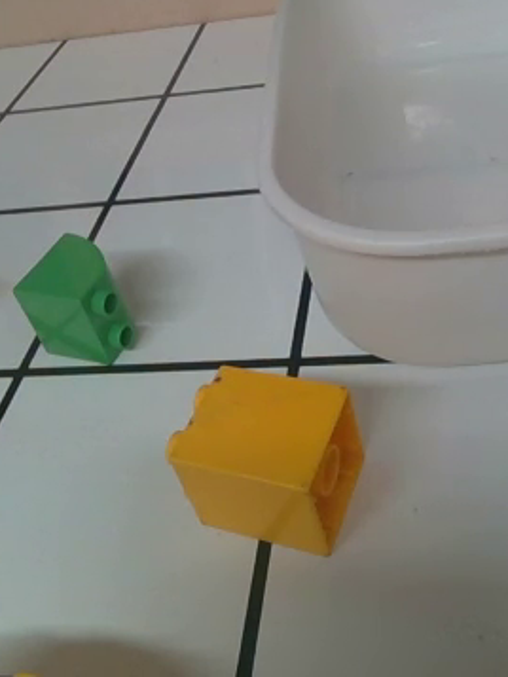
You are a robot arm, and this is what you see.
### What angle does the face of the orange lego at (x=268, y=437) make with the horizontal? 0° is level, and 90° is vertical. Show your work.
Normal (right, down, forward): [-0.24, -0.65, -0.72]
Up: [-0.23, -0.68, -0.70]
Result: 2°

